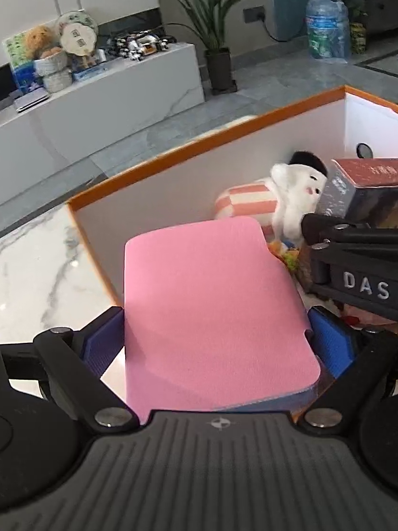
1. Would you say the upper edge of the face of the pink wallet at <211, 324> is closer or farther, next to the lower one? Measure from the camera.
farther
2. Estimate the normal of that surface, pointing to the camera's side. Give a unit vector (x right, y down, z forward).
x=-0.10, y=-0.49, z=-0.87
